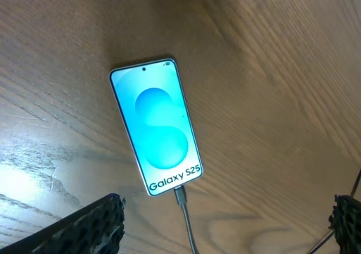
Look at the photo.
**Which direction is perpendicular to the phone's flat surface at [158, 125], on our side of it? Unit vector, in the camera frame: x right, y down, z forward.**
[0.31, 0.16, -0.94]

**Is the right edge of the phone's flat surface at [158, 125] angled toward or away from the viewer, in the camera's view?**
Away from the viewer.

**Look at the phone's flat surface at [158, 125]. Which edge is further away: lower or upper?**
The lower edge.

